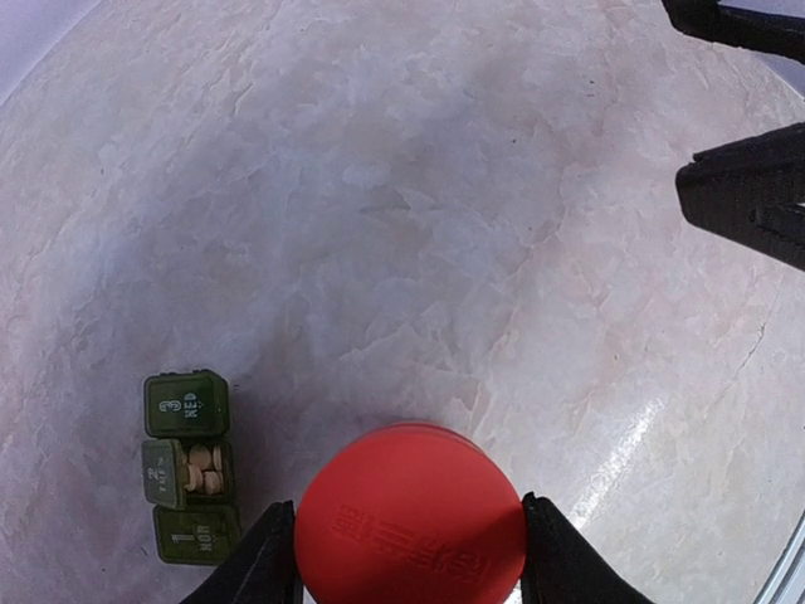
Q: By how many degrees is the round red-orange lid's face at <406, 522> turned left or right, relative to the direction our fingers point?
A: 0 deg
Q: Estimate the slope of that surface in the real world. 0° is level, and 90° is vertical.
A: 1 deg
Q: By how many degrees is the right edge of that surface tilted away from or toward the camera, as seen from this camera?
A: 0 deg
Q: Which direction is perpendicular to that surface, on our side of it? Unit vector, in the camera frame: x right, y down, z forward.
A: (-0.01, -0.25, -0.97)
